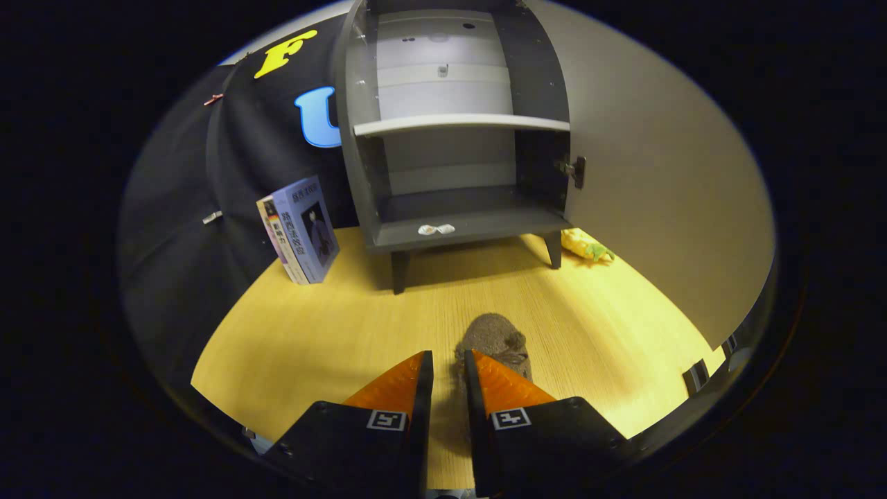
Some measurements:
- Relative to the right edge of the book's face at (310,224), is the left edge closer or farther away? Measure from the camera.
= closer
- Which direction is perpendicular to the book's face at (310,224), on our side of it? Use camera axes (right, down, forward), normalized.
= [0.99, -0.13, 0.02]
